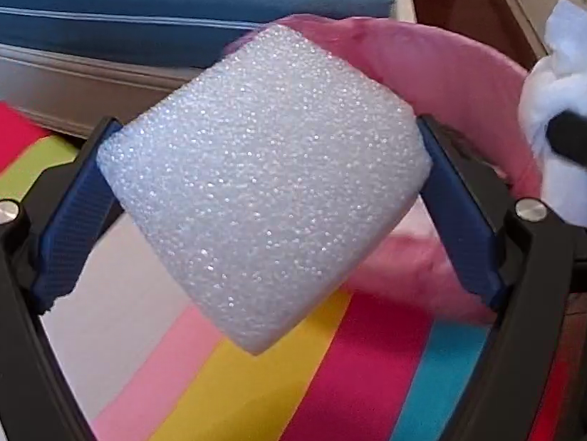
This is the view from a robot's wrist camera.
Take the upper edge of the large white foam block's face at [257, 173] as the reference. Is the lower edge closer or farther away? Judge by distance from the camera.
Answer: closer
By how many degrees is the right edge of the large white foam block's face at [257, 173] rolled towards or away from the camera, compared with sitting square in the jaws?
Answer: 4 degrees away
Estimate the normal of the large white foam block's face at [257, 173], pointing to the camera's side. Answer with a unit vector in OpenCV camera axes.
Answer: [0.13, -0.27, -0.95]
